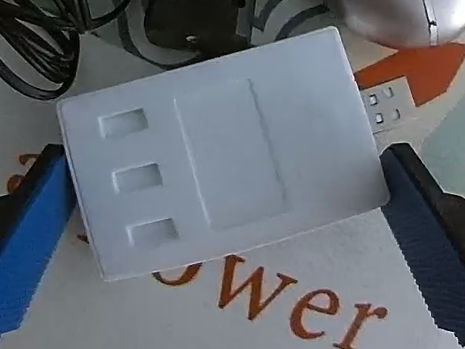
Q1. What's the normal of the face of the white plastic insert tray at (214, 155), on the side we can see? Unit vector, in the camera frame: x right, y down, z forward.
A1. x=0.00, y=0.01, z=-1.00

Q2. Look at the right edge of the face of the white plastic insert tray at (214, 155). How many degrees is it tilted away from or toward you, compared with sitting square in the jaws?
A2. 1° toward me

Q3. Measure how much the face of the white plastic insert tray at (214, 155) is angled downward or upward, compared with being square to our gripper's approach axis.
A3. 32° upward

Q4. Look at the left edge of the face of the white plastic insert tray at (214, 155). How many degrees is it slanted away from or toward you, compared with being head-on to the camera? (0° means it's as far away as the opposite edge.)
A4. 2° away from me

